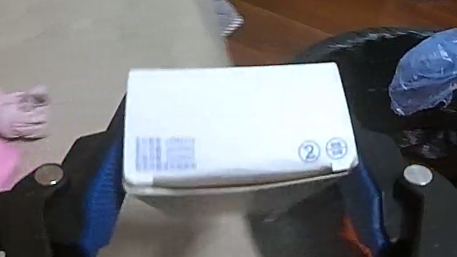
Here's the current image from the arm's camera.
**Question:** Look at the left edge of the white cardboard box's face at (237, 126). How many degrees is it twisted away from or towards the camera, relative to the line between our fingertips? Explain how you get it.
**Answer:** Normal (right, down, forward): (0.03, -0.34, -0.94)
Line between the fingertips: (1.00, 0.00, 0.00)
Result: 1 deg towards

